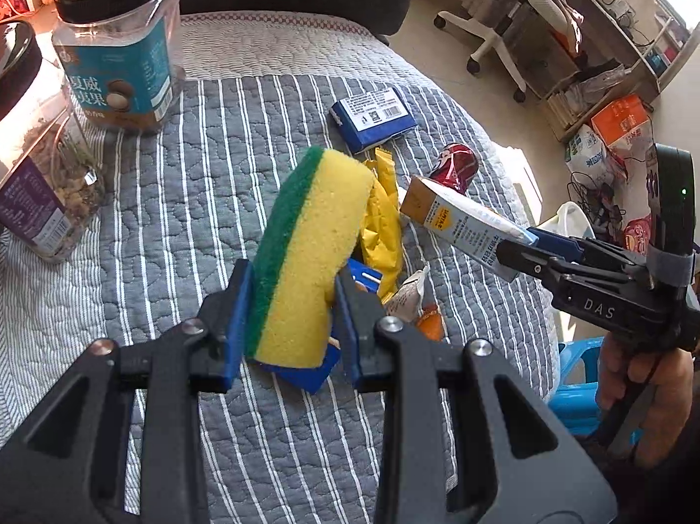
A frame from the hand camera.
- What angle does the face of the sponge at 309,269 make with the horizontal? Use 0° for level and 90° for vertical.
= 17 degrees
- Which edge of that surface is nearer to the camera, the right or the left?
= left
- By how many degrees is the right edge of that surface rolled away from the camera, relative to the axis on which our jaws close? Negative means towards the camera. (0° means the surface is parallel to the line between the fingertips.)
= 16
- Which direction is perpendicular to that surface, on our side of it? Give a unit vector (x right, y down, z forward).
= (0.47, 0.06, -0.88)
